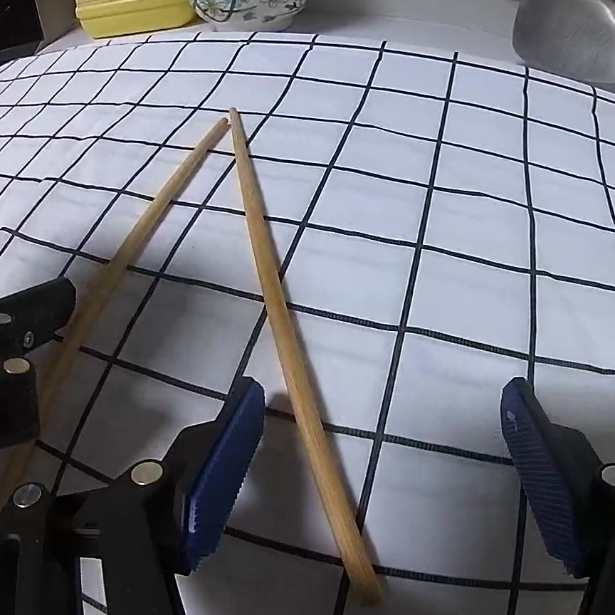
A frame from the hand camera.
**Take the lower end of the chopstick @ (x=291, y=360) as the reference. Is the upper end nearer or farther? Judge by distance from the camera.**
Farther

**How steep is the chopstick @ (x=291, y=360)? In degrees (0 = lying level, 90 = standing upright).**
0 degrees

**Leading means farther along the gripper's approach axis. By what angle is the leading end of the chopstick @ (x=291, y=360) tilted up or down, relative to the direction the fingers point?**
40 degrees up

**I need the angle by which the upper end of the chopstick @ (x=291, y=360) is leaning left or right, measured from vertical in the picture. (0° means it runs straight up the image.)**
16 degrees left

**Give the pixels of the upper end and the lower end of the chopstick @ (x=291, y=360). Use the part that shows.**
(x=234, y=108) and (x=373, y=604)

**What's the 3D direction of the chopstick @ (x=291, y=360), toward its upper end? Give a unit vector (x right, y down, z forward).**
(-0.24, -0.80, 0.55)

